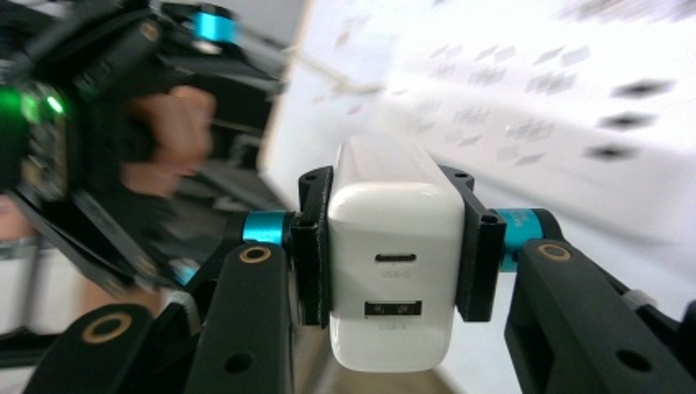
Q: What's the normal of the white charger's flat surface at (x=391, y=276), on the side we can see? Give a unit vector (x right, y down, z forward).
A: [-0.01, 0.32, -0.95]
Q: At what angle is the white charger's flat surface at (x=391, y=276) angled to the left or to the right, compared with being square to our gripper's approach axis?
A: left by 1°
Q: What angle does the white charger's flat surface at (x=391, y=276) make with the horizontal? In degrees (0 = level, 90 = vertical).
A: 61°
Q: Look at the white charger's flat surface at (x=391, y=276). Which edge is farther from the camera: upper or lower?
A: lower
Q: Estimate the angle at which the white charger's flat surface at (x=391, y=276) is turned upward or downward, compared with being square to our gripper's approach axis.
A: down by 1°
